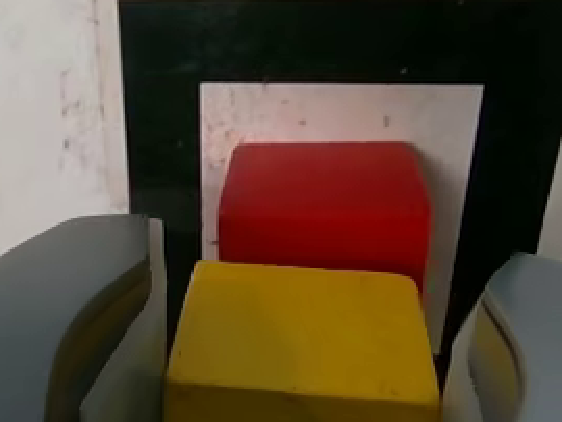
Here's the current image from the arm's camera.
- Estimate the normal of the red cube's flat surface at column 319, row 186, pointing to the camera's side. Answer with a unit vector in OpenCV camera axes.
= [0.01, -0.91, -0.40]
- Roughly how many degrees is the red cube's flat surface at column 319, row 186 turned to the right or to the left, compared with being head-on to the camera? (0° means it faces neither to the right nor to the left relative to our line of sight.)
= right by 4 deg
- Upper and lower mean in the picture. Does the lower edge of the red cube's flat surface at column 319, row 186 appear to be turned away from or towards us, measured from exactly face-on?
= towards
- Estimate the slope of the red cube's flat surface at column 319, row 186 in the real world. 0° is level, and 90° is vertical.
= 90 deg
